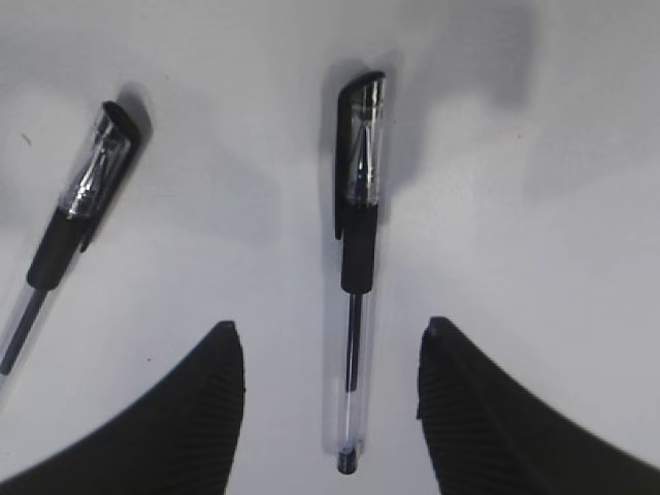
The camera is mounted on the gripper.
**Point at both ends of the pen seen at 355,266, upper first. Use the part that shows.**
357,71 and 353,474

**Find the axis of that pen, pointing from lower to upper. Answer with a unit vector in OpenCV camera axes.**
[-0.02, -0.86, -0.50]

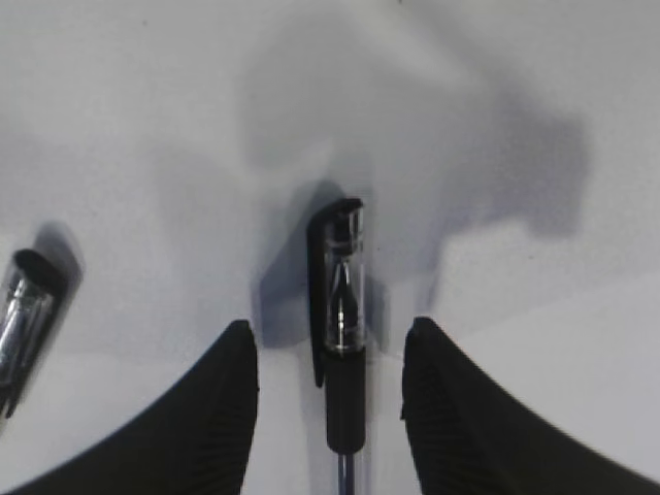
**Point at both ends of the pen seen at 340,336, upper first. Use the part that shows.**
332,198 and 348,494

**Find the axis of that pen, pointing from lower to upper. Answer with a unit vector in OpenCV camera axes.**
[-0.05, -0.93, -0.36]

